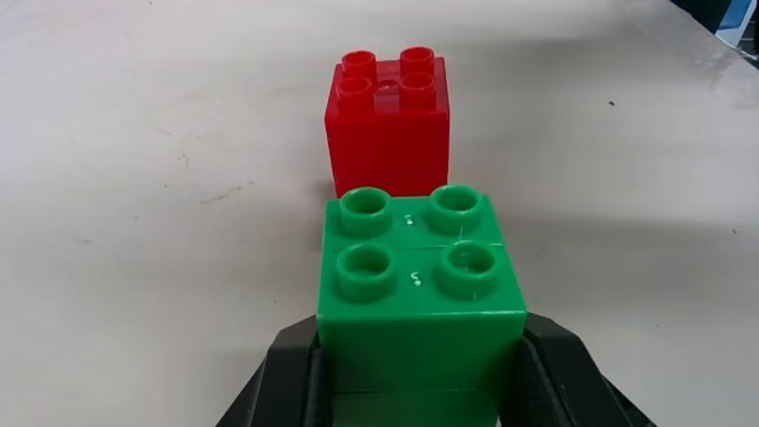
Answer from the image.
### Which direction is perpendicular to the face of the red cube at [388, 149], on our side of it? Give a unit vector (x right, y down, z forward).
(-0.01, 0.64, -0.77)

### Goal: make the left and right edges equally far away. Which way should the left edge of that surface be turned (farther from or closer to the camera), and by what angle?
0 degrees

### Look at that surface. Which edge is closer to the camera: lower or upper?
upper

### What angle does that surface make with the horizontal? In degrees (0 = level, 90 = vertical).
89 degrees

